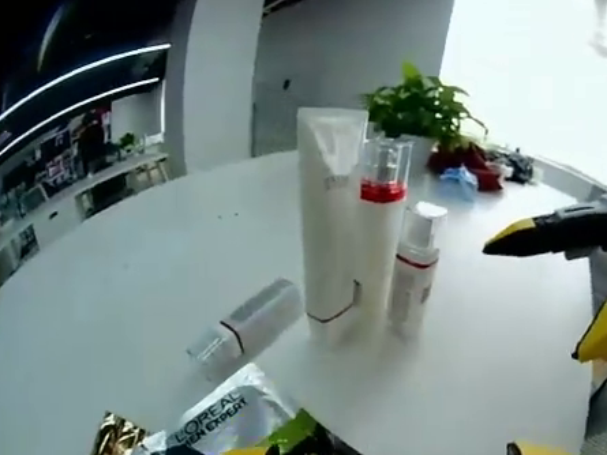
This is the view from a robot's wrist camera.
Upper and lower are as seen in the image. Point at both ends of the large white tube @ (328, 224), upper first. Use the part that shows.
(332, 107) and (330, 342)
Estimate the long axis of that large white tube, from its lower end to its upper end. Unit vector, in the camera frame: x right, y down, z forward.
(-0.05, -0.92, -0.39)
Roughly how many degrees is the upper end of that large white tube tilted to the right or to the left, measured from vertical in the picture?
0 degrees
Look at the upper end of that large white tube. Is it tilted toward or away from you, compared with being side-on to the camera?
toward
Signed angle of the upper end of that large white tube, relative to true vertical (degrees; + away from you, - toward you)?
0
